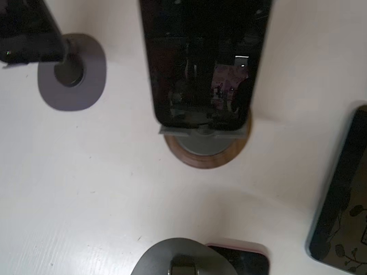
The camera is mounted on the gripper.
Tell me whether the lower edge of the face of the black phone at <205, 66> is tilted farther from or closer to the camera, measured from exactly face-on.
farther from the camera
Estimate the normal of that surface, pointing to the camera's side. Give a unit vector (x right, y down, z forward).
x=-0.11, y=0.62, z=-0.77
